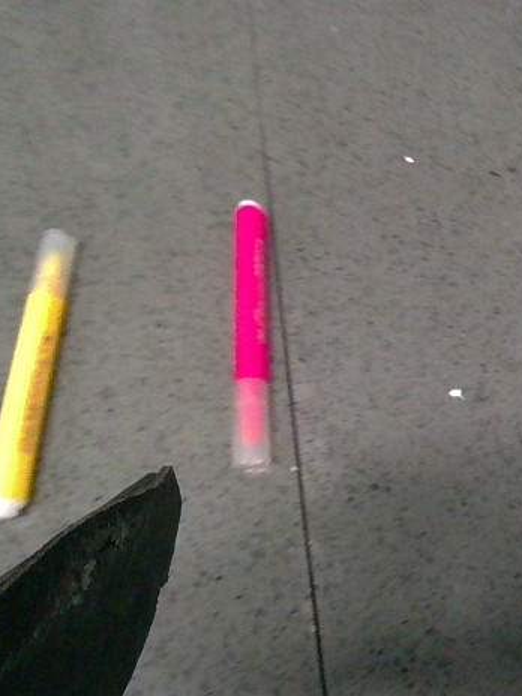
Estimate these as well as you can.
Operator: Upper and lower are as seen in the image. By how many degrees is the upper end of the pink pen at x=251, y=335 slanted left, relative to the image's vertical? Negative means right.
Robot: 1
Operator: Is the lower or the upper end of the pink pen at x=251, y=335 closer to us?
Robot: the lower end
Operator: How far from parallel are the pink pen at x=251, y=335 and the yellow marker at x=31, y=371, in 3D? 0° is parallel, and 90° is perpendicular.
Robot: 4°
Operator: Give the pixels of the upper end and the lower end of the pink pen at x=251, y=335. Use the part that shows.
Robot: x=250, y=200 and x=253, y=467
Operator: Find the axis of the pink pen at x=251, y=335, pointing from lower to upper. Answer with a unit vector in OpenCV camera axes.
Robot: (-0.01, -0.88, 0.47)
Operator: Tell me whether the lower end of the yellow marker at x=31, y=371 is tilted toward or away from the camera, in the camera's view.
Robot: toward the camera
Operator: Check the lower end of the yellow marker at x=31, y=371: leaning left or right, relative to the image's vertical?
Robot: left
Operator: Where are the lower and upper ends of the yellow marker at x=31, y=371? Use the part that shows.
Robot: x=0, y=518 and x=61, y=230
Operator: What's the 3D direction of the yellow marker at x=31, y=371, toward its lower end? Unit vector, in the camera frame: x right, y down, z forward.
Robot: (0.00, 0.85, -0.52)
